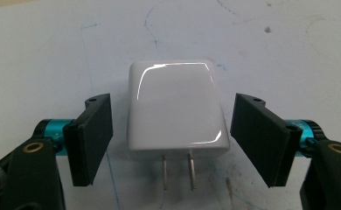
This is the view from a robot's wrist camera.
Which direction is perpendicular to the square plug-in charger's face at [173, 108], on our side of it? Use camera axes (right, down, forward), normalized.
[0.06, -0.44, -0.90]
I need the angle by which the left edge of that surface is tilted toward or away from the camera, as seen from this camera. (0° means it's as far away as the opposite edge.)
toward by 5°
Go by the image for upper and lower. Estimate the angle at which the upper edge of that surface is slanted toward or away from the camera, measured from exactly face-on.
away by 25°
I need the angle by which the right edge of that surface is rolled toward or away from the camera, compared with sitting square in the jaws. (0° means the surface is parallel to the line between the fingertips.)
0°
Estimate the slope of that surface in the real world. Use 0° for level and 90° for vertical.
1°
